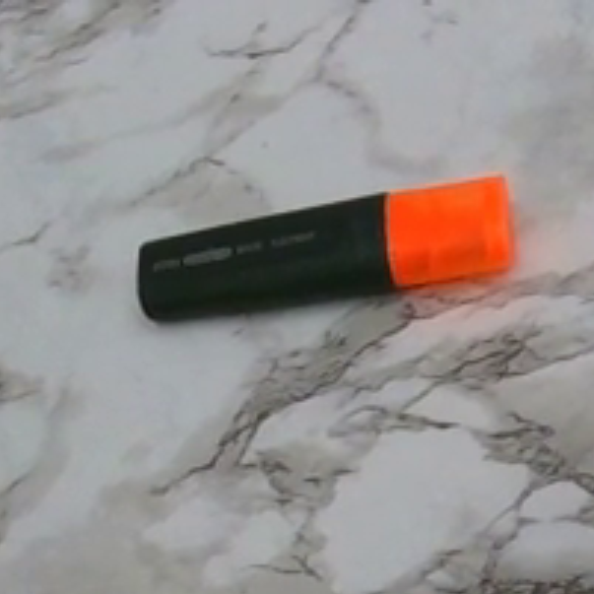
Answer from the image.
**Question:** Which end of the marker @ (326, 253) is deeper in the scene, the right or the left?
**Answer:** Left.

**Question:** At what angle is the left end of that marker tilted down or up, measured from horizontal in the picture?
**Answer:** 10° down.

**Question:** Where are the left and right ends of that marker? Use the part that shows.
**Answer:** (137, 287) and (511, 221)

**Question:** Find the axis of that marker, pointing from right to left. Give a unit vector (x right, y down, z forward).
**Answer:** x=-0.94, y=0.18, z=0.29

